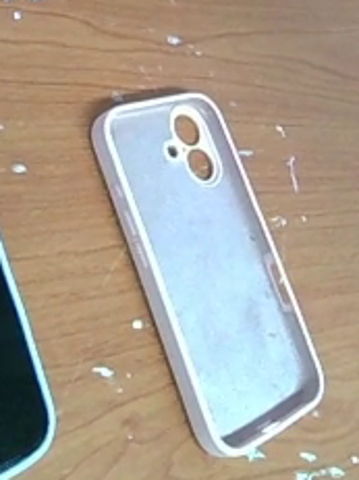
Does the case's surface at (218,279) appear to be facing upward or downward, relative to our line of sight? Up
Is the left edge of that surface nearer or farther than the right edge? Nearer
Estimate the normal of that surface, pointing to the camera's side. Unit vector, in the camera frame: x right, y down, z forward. (0.64, -0.26, -0.72)
